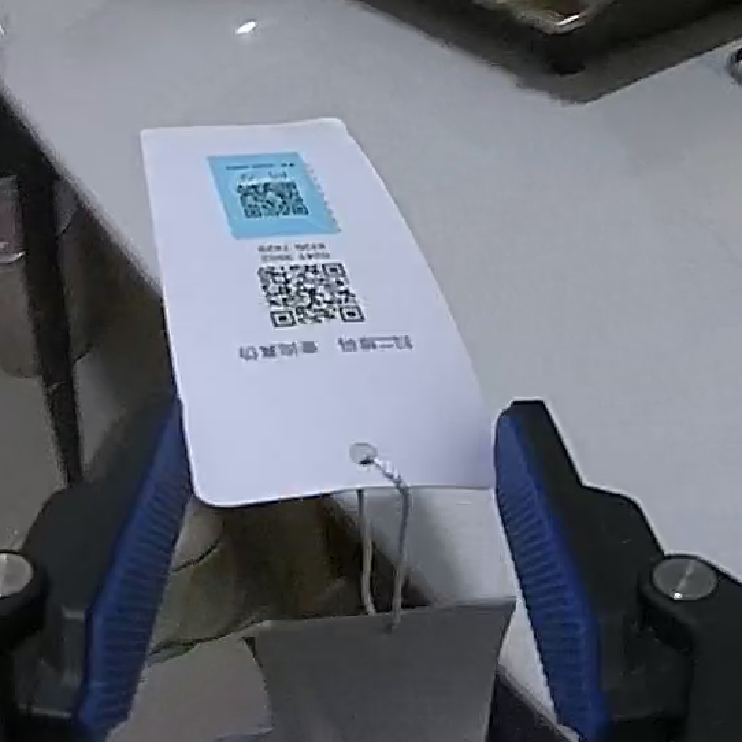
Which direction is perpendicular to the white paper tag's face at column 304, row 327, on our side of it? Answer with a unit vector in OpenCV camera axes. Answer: x=0.18, y=-0.66, z=-0.73
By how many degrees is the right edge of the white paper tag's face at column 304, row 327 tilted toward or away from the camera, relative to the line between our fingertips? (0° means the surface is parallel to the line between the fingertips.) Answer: Away by 9 degrees.
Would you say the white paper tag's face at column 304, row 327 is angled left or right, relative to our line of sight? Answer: Right.
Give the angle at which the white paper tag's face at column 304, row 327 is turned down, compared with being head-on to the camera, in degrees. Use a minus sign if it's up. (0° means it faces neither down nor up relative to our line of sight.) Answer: -45
